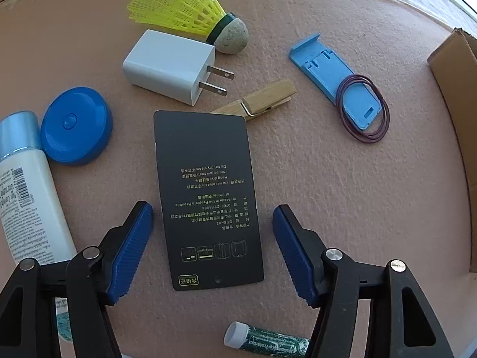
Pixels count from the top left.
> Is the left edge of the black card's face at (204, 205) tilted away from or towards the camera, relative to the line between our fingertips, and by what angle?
4 degrees towards
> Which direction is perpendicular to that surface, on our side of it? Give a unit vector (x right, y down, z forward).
[0.19, -0.03, -0.98]
